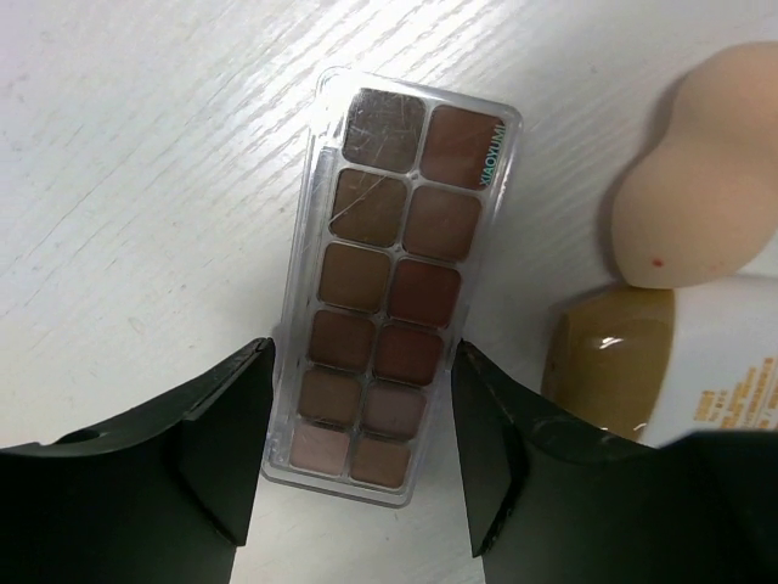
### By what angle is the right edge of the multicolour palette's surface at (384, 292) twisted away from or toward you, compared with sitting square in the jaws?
toward by 4 degrees

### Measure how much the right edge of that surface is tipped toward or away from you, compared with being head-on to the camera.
toward by 5 degrees

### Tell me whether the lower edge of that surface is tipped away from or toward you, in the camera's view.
away

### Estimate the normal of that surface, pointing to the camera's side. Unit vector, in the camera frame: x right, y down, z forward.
[-0.07, 0.32, -0.94]

